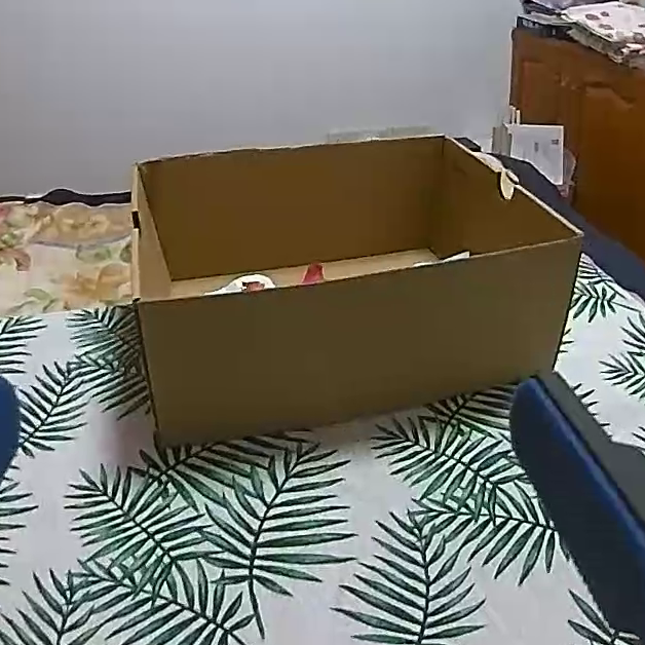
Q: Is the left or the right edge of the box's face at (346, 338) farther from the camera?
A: Right
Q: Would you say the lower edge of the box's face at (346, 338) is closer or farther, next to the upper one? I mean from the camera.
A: Farther
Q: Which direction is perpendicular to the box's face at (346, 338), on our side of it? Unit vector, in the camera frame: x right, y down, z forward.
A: x=0.28, y=0.59, z=-0.76
